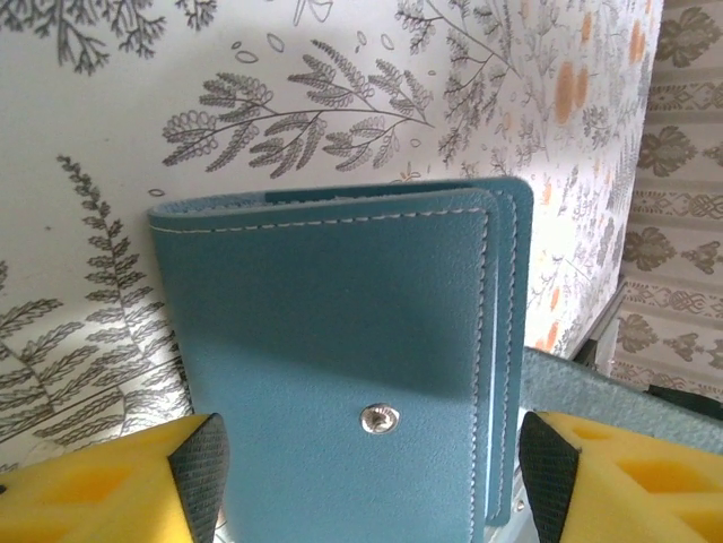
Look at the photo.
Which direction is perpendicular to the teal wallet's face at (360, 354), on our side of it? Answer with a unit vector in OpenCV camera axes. x=-0.01, y=0.39, z=-0.92
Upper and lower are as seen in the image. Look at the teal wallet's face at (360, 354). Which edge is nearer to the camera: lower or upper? upper
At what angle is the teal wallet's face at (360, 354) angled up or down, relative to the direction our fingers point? up by 3°
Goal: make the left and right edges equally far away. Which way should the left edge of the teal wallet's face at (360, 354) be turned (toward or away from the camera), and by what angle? 0°
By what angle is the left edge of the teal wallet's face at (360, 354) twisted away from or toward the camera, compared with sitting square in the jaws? 0°
